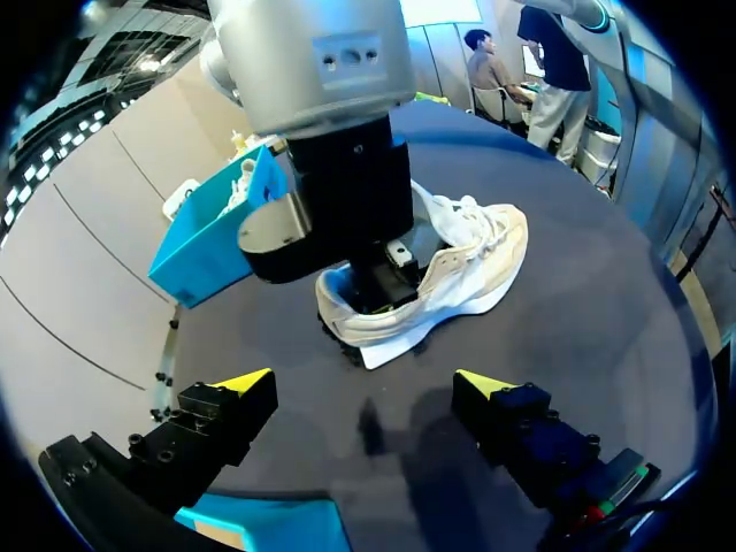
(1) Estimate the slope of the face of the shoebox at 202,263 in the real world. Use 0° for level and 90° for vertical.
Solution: 89°.
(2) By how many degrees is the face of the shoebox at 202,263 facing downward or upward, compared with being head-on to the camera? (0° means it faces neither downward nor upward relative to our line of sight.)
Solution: 44° down.
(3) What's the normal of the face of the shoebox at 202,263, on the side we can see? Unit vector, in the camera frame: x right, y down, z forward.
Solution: x=0.29, y=0.72, z=-0.63
